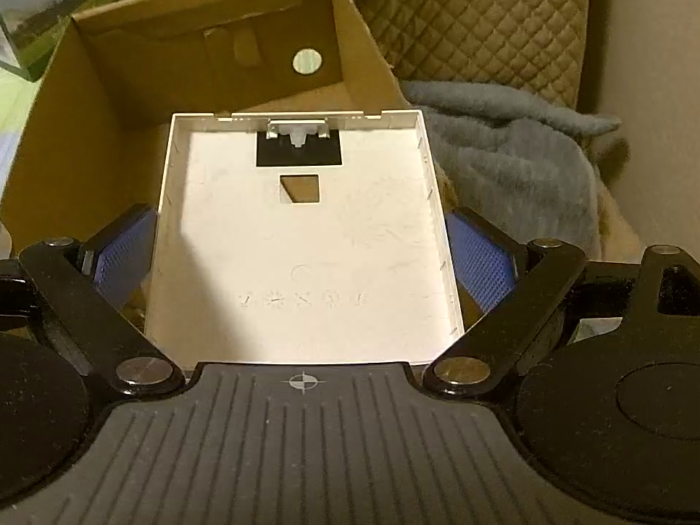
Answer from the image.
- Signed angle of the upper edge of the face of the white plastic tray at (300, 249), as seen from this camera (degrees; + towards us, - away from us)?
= -27
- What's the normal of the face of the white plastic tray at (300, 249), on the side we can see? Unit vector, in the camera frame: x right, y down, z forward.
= [0.06, -0.43, -0.90]
